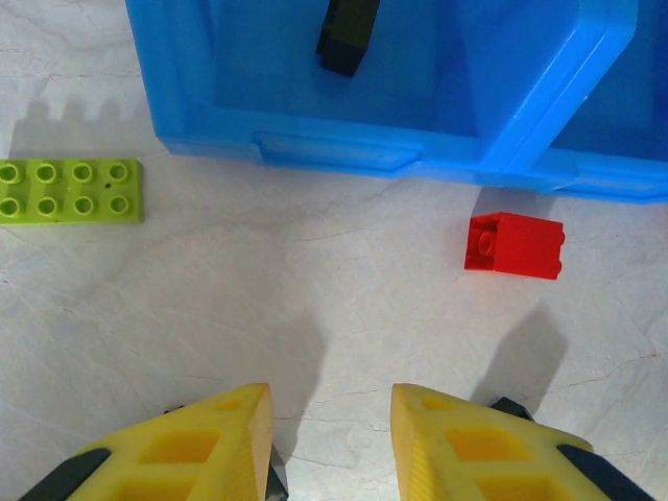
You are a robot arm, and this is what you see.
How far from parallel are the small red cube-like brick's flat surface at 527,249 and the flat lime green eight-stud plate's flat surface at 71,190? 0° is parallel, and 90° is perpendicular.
3 degrees.
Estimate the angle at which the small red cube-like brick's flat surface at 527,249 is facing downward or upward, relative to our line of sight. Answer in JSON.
{"direction": "up", "degrees": 1}
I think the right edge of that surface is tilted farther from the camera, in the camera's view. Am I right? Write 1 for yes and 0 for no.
1
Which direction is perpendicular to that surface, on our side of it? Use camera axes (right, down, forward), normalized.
[0.18, -0.01, -0.98]
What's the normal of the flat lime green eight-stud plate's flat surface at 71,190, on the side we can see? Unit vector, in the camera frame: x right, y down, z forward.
[0.20, -0.05, -0.98]
